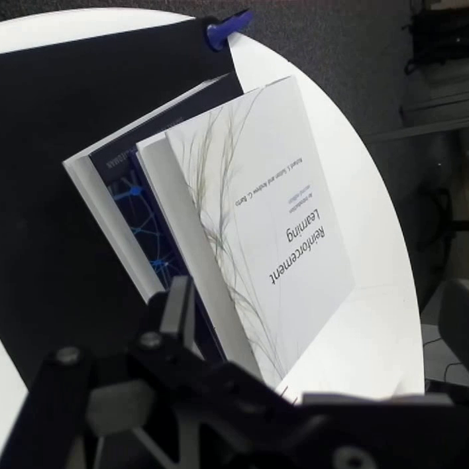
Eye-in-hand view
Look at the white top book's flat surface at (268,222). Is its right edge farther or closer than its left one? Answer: farther
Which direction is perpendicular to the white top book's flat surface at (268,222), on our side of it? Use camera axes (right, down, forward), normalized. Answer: x=0.74, y=-0.05, z=-0.67
